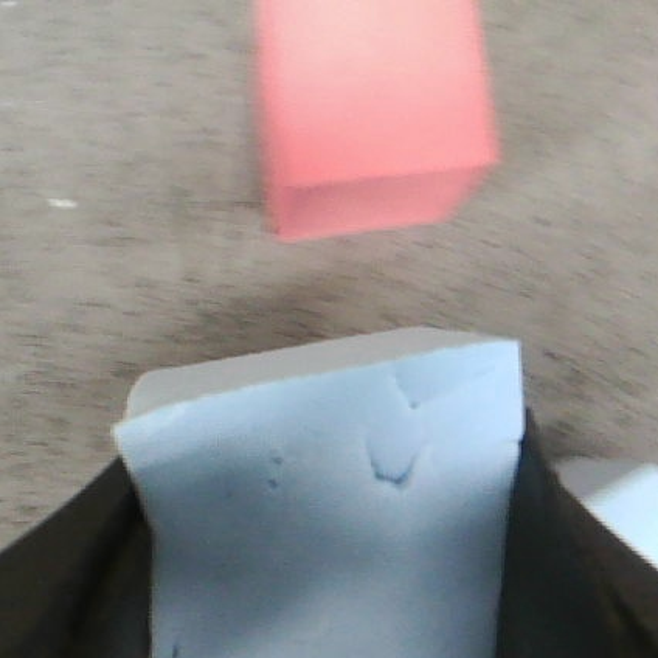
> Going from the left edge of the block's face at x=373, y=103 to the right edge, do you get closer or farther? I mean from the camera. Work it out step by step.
Normal (right, down, forward): x=0.12, y=-0.14, z=-0.98
Result: farther
